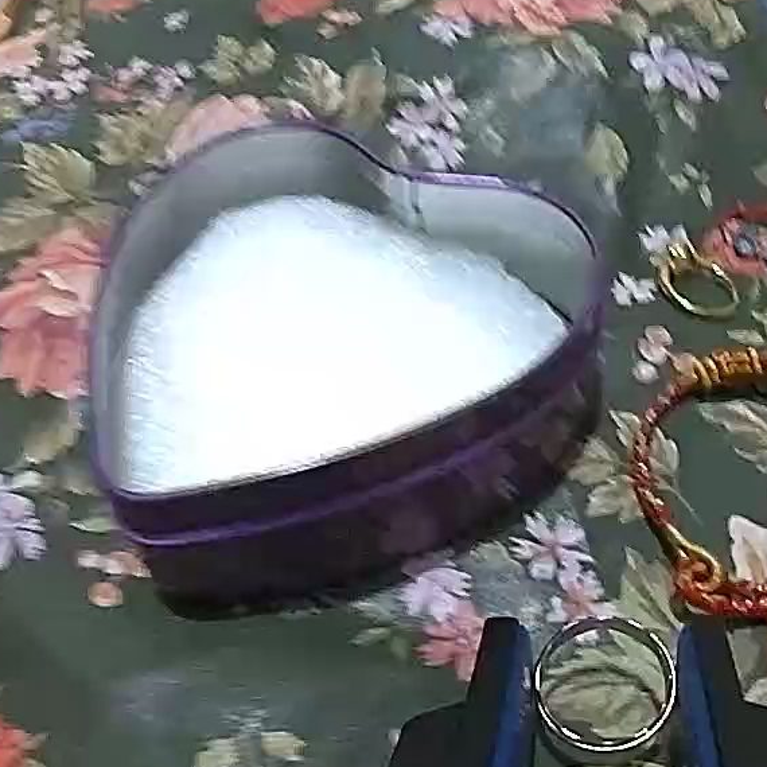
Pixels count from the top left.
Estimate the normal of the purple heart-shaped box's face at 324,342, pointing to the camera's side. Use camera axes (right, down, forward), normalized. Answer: [-0.11, -0.64, -0.76]
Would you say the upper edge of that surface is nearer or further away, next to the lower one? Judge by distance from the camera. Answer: further away
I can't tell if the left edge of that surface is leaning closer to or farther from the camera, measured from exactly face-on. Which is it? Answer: farther
